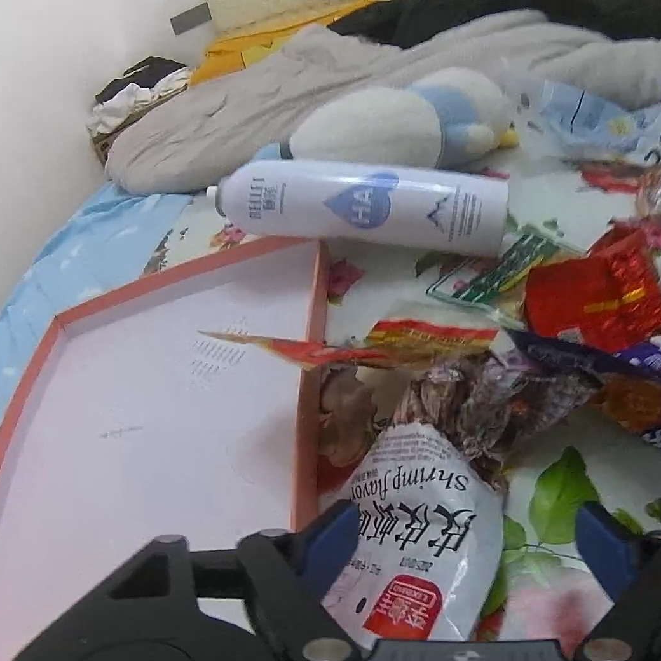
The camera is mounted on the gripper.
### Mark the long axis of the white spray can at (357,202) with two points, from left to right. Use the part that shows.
(208,195) and (505,222)

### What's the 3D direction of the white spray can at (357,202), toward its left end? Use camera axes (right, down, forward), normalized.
(-0.96, -0.13, 0.23)

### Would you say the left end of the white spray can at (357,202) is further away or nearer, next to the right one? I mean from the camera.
Further away.

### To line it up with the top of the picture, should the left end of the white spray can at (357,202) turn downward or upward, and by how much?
Turn it down by 5 degrees.

